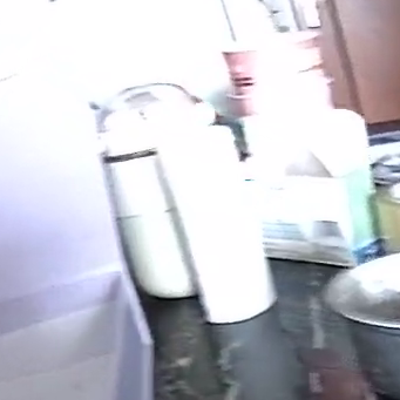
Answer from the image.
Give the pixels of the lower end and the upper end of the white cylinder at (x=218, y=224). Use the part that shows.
(x=245, y=320) and (x=189, y=130)
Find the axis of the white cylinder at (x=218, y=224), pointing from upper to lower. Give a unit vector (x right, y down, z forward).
x=0.27, y=0.94, z=0.22
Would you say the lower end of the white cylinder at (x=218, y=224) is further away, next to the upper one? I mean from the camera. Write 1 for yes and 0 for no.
1
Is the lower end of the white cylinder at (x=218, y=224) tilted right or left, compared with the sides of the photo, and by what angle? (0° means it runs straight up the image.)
16° right
